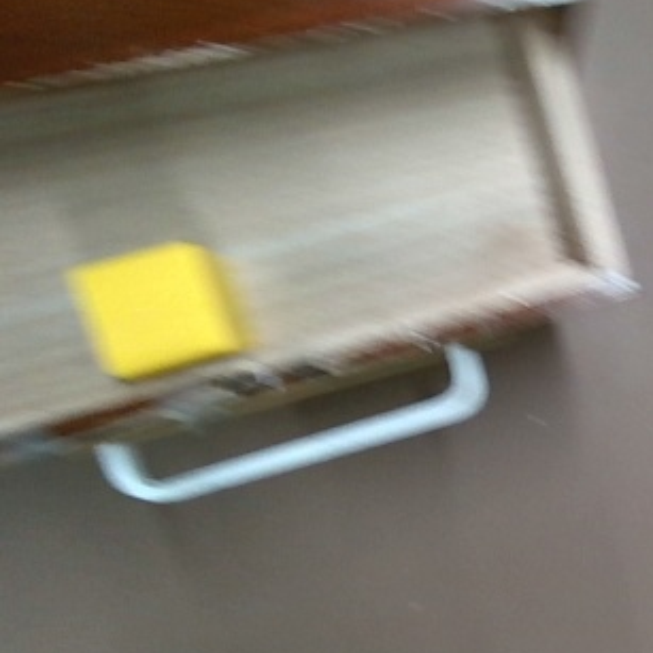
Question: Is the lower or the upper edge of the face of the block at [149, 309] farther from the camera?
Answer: upper

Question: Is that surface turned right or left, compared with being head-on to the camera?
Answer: left

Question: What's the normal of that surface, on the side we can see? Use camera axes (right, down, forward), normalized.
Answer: [-0.20, -0.17, -0.97]

